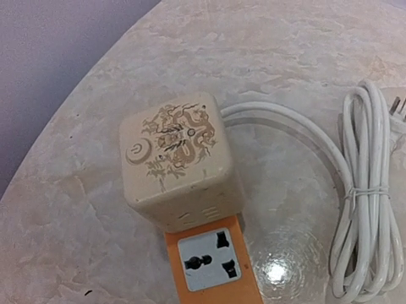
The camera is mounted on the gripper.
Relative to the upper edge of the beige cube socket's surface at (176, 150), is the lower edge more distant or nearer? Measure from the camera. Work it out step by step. Normal (right, down, forward): x=-0.23, y=-0.47, z=-0.85
Result: Nearer
